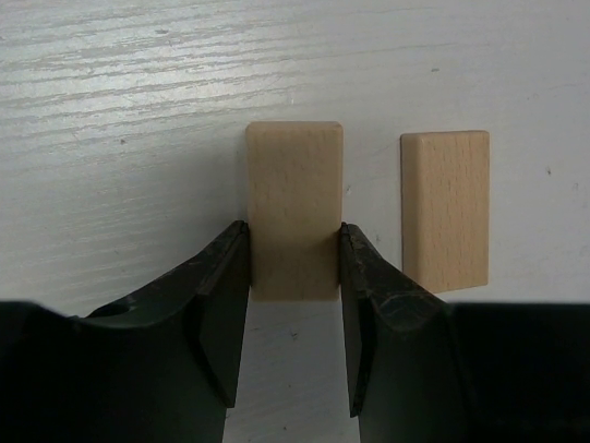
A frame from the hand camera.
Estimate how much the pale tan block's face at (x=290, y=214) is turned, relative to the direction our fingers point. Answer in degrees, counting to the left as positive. -3
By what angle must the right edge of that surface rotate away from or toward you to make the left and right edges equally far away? Turn it 1° away from me
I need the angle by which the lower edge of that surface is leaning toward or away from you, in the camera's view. 19° away
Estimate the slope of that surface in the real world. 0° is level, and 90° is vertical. 15°
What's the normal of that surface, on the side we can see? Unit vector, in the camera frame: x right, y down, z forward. [0.00, 0.34, -0.94]
